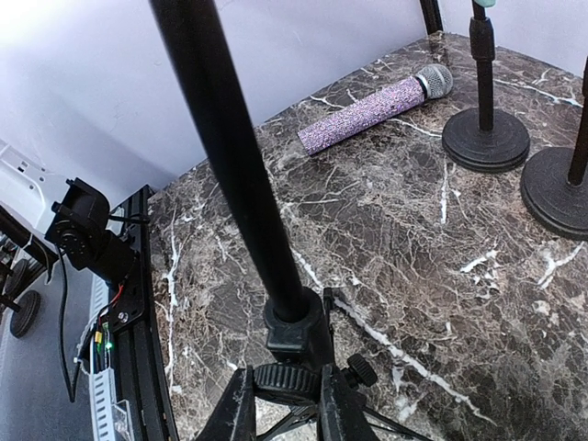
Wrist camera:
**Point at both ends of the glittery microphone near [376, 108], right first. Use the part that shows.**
[450, 74] and [303, 144]

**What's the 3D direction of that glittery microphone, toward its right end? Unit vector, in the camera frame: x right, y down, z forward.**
x=0.89, y=-0.45, z=-0.13

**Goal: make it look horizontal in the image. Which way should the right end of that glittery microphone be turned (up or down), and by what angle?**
turn it down by 25°

